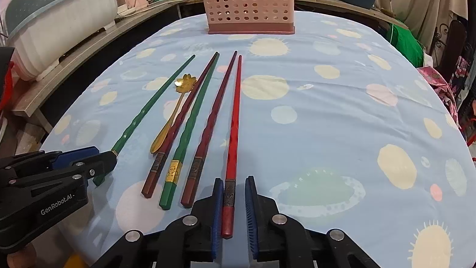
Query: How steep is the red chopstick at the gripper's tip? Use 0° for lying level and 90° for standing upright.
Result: 1 degree
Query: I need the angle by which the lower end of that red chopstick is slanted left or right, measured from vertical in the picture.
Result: left by 4 degrees
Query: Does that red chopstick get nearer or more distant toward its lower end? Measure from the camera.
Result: nearer
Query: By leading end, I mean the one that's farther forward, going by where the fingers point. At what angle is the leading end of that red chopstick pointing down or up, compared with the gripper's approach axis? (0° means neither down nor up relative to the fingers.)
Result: up by 34 degrees
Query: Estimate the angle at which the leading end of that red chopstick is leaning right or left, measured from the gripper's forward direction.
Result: right by 4 degrees
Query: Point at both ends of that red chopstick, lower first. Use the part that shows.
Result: 226,238 and 240,55
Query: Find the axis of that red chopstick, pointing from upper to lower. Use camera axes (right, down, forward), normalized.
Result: (-0.04, 0.74, -0.67)
